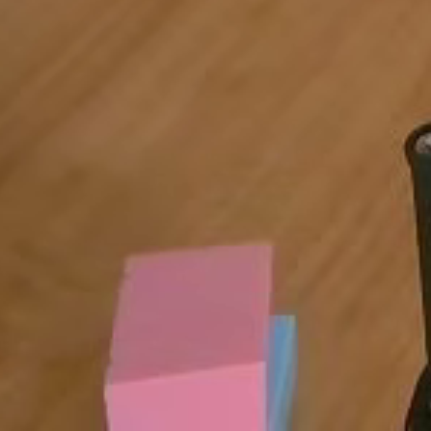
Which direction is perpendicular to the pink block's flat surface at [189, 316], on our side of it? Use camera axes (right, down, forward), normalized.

(-0.08, -0.62, -0.78)

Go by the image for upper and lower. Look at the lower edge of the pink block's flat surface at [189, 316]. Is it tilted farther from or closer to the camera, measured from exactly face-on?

Closer

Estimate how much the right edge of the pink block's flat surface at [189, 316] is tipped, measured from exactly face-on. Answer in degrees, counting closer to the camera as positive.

7

